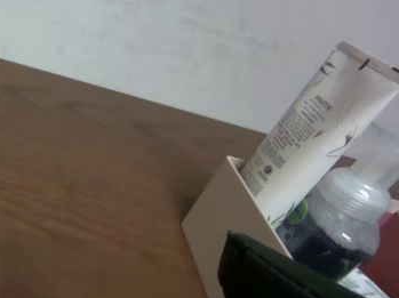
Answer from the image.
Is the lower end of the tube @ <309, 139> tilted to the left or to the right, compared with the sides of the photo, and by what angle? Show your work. Ends: lower <252, 213>; upper <377, 53>
Result: 38 degrees left
